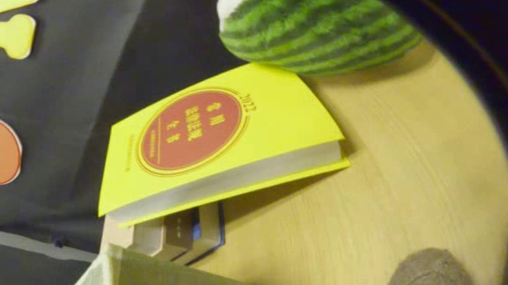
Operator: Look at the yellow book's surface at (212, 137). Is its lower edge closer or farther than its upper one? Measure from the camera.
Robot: Closer.
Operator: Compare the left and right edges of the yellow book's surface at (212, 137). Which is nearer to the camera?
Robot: Right.
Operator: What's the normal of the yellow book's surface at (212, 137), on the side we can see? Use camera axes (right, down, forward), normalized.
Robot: [-0.34, -0.63, -0.70]
